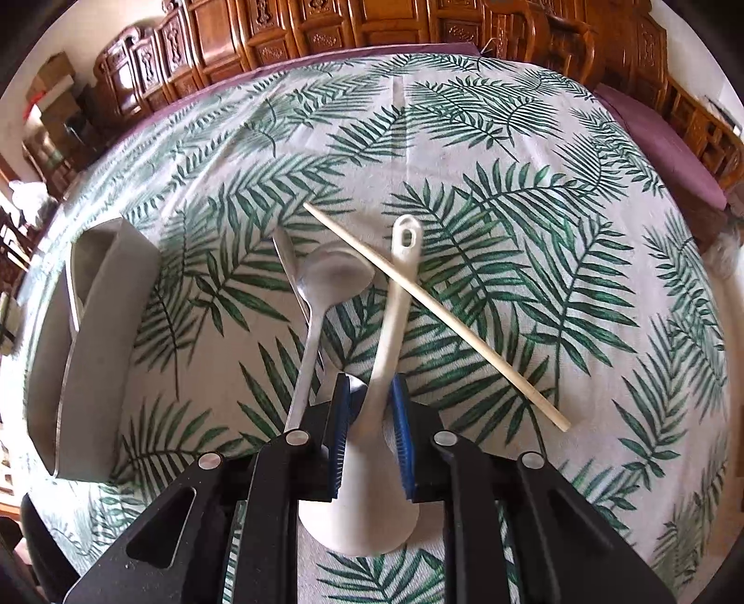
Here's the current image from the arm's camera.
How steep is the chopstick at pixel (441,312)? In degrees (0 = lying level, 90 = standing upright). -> 1°
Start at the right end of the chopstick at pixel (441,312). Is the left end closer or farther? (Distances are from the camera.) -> farther
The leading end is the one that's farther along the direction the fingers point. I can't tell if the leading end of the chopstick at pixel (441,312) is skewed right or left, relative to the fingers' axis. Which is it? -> left
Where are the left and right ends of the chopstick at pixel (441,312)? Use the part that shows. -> (303,204) and (569,428)
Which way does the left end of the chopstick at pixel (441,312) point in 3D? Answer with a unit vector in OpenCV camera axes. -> (-0.69, -0.62, 0.38)
